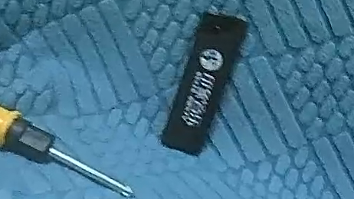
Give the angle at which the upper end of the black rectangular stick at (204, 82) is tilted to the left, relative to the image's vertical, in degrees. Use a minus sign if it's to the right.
-20

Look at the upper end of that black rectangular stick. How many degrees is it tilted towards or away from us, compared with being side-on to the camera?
Towards by 6 deg

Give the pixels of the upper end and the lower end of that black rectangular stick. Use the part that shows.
(229, 14) and (180, 151)

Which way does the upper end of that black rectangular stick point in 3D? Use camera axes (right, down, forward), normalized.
x=0.29, y=-0.95, z=-0.14

